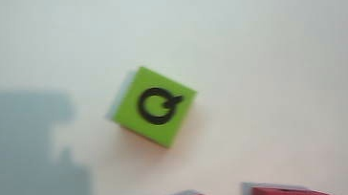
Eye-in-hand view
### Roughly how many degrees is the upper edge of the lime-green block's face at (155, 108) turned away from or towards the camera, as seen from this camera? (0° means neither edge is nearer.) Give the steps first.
Normal (right, down, forward): x=0.01, y=-0.13, z=-0.99
Result: 6 degrees away.

